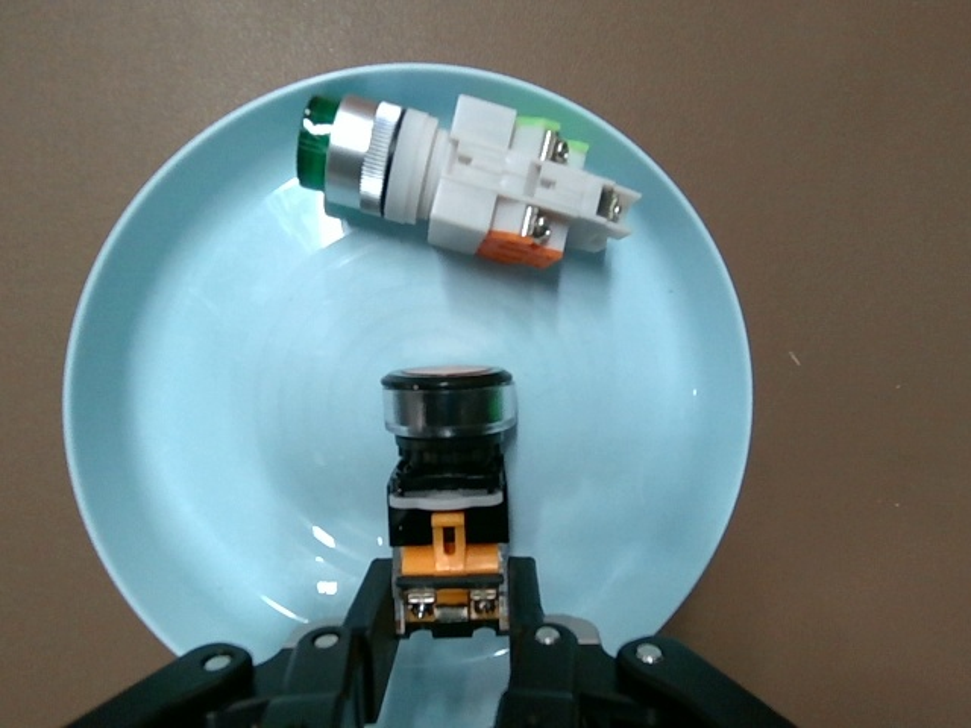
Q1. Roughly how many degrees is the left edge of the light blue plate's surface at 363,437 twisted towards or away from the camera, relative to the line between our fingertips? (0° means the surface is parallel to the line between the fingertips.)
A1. Towards by 8°.

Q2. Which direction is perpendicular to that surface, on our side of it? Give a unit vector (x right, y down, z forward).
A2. (0.12, 0.06, -0.99)

